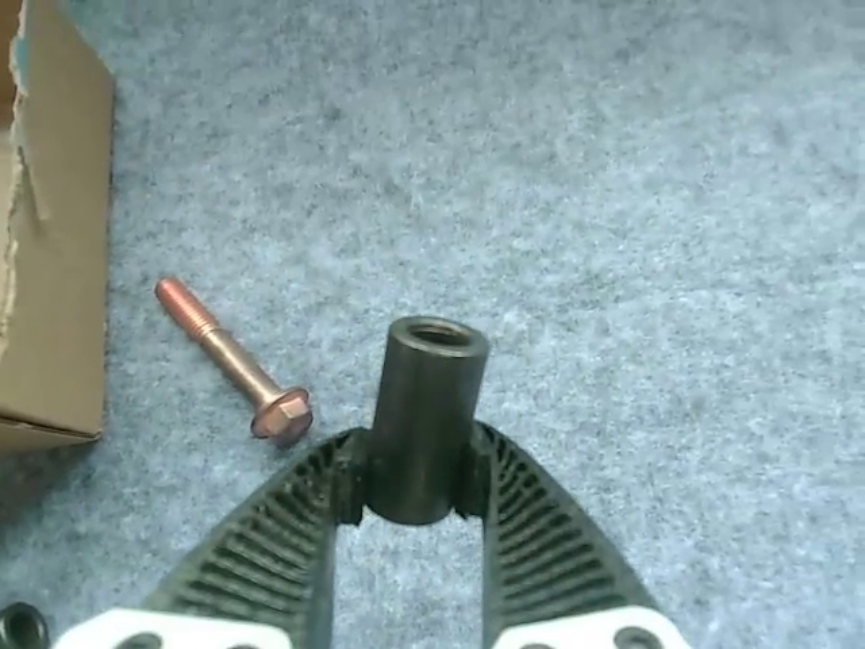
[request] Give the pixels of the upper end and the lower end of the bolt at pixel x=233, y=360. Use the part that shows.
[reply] x=161, y=279 and x=300, y=437
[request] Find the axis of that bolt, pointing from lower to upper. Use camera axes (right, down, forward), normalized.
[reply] (-0.68, -0.61, 0.41)
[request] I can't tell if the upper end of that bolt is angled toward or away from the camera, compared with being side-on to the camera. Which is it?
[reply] away
